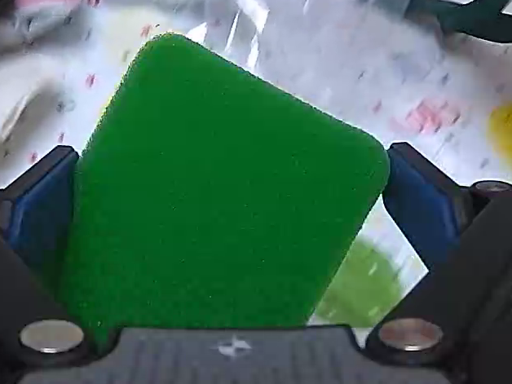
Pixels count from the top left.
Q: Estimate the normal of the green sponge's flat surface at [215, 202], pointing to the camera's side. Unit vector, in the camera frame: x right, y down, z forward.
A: [-0.12, -0.12, -0.99]
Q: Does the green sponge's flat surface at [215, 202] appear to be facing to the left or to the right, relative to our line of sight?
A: to the left
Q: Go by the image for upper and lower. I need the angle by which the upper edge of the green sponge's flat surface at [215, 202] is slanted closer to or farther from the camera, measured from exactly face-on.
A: 6 degrees farther from the camera
